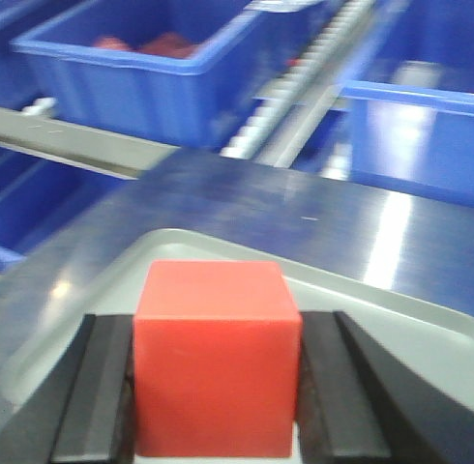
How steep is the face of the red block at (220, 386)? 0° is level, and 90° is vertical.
77°
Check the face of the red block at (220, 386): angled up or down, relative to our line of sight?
Down
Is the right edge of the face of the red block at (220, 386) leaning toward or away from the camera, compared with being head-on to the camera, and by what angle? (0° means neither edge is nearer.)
Away from the camera by 6°
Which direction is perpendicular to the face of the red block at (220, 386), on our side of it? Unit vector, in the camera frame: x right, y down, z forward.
[0.12, 0.39, -0.92]
